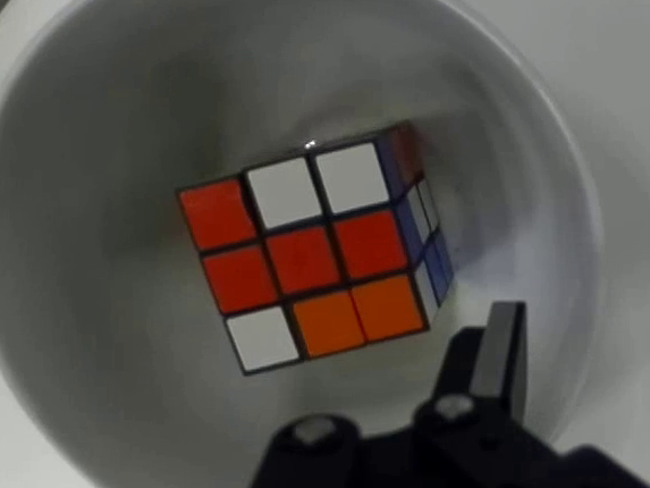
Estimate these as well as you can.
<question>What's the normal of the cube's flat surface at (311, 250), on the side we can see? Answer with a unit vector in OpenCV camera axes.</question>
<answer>[-0.24, 0.25, -0.94]</answer>
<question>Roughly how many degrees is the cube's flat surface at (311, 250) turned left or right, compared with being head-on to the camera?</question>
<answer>15 degrees left</answer>
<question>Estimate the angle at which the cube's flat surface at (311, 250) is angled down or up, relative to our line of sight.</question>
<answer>15 degrees down</answer>
